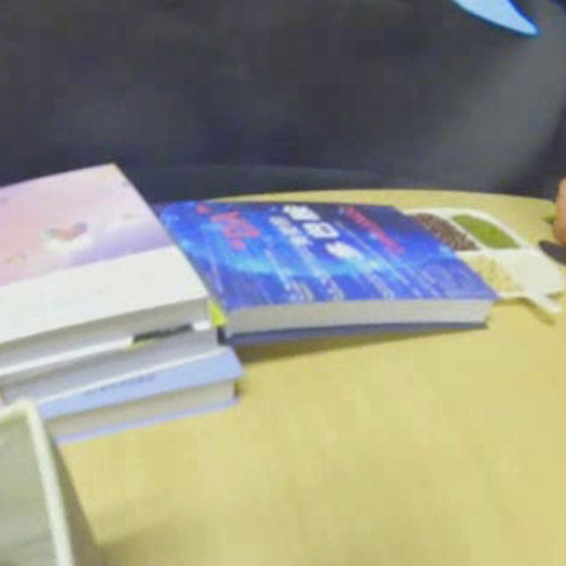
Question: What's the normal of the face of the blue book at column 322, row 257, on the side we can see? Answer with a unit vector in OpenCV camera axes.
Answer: x=0.18, y=-0.83, z=-0.53

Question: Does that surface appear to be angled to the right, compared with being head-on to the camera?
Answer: Yep

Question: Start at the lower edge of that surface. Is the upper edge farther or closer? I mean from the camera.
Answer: Farther

